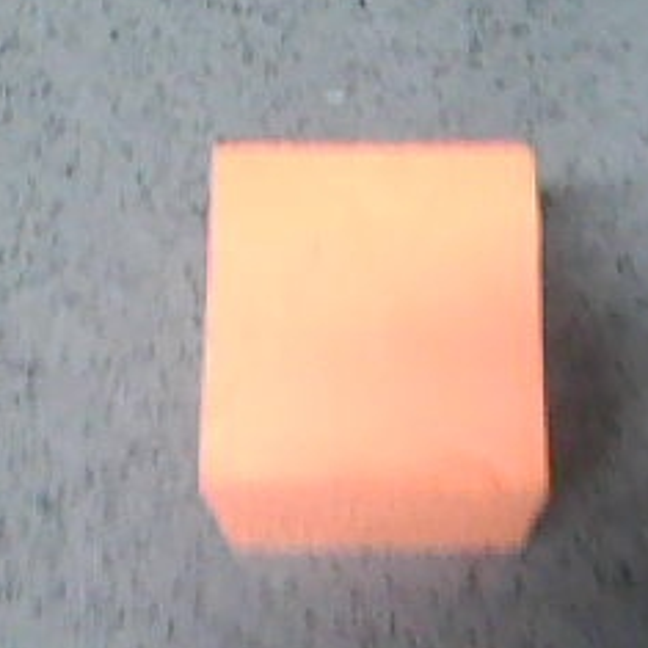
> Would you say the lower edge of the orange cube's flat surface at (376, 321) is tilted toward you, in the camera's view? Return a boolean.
True
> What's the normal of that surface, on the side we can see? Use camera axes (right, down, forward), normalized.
(-0.02, -0.33, -0.95)
